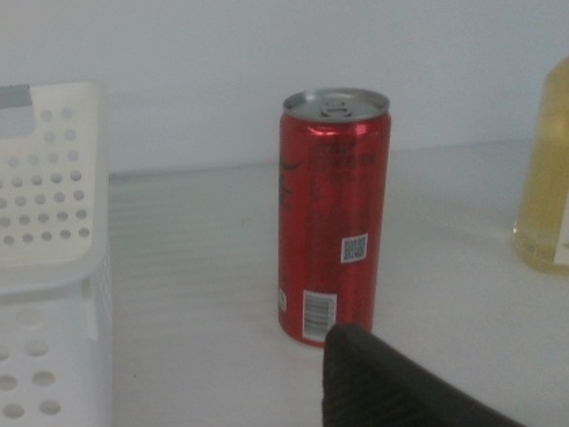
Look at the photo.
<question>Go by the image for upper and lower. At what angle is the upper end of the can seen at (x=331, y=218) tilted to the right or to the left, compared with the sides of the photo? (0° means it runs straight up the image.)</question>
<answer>3° right</answer>
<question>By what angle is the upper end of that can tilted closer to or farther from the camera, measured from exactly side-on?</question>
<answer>28° closer</answer>
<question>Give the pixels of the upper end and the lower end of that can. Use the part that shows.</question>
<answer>(x=338, y=89) and (x=325, y=346)</answer>
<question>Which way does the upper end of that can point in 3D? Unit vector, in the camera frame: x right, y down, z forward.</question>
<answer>(0.01, -0.89, -0.45)</answer>
